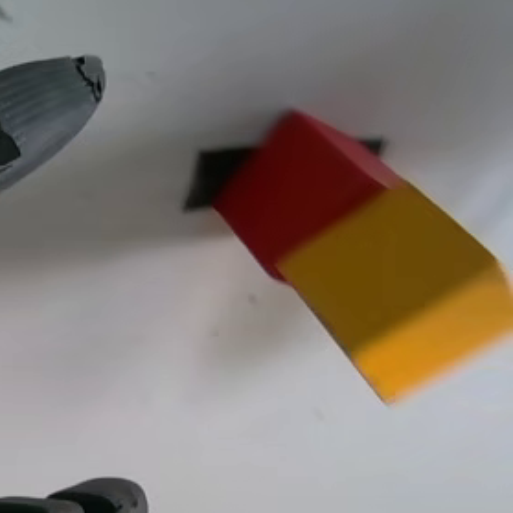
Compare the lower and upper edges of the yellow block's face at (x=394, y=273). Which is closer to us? lower
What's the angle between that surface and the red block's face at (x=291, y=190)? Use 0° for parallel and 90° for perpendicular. 16 deg
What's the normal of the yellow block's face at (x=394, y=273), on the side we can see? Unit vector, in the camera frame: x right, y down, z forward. (-0.40, -0.36, -0.84)
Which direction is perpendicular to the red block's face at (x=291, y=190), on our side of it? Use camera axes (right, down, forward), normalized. (-0.64, -0.33, -0.70)
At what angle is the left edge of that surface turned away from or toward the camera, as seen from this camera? 42 deg away
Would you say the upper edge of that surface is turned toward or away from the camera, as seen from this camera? away
